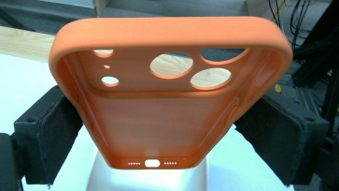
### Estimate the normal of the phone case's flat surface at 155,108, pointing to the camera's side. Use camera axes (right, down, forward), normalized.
x=0.07, y=0.82, z=-0.57

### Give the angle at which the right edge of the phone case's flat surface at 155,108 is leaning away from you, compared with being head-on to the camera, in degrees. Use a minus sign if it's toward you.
3

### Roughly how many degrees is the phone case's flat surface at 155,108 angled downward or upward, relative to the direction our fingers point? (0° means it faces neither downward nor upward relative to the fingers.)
32 degrees down

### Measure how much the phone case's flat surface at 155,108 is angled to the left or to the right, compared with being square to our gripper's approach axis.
1 degree left

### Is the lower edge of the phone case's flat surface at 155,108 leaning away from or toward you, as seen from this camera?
away

